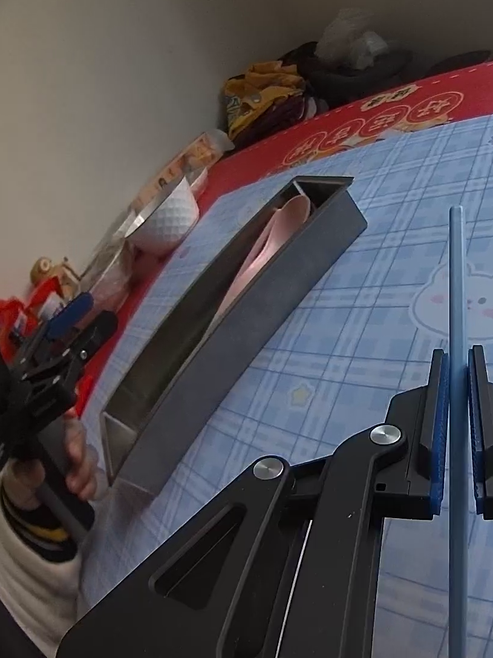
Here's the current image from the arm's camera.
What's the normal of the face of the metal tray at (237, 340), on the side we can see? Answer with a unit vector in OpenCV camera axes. [0.44, 0.39, -0.81]
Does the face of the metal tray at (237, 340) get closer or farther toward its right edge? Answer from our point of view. Farther.
